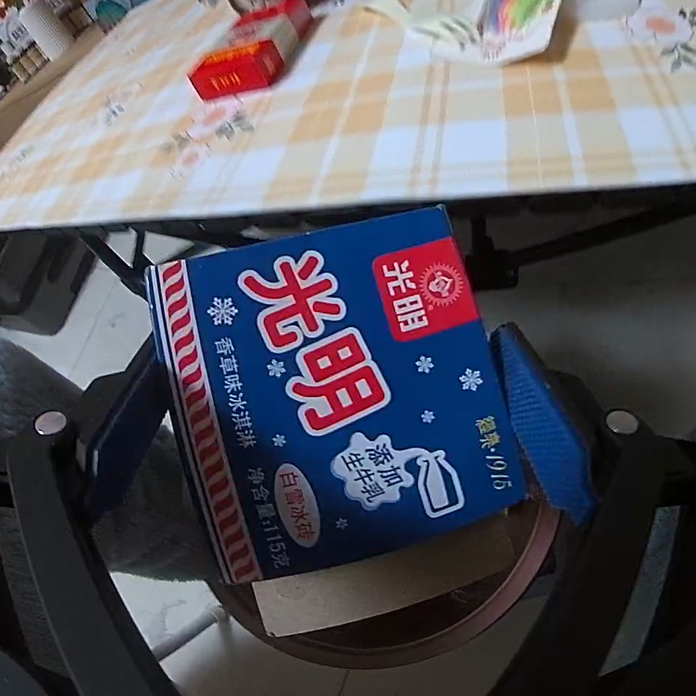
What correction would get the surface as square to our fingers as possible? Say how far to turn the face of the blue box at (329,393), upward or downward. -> turn it 40° down
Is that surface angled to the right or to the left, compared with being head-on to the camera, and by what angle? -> 4° right
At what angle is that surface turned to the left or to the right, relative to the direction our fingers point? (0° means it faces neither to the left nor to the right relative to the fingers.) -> 7° right
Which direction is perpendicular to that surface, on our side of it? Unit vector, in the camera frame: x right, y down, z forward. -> (0.11, -0.14, -0.98)
